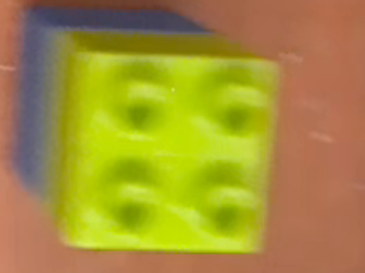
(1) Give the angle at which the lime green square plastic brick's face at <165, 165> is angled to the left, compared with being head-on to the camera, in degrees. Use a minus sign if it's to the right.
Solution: -21
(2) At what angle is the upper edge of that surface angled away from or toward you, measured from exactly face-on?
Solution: 18° toward
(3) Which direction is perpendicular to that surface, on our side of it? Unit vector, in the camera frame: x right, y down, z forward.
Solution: x=0.36, y=0.27, z=-0.89
